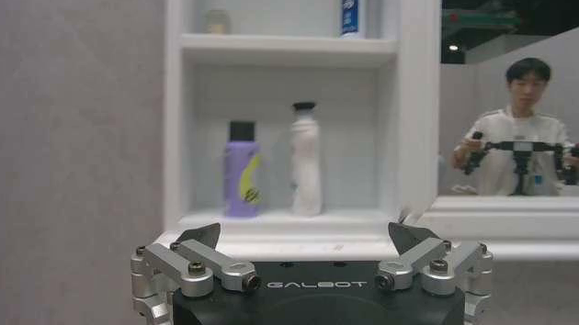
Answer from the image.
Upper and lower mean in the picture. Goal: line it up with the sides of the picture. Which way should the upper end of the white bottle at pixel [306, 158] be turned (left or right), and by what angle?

Turn it right by 2 degrees.

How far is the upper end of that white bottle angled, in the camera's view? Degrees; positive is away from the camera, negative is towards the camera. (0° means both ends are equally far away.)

1

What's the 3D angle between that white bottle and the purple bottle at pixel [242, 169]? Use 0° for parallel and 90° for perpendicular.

4 degrees.

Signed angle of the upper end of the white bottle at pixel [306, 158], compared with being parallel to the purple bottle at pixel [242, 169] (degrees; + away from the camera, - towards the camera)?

-4

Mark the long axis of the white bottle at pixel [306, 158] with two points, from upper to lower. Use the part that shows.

[304, 102] and [308, 215]

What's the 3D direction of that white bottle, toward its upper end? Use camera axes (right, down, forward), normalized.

x=-0.03, y=-1.00, z=0.00

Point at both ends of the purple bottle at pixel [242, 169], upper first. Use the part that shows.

[243, 122] and [241, 217]

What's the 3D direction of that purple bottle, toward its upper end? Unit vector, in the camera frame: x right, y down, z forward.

x=0.01, y=-1.00, z=0.06

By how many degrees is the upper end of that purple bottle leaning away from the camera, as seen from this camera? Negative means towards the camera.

3

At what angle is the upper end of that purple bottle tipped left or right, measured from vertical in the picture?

Right by 1 degree.

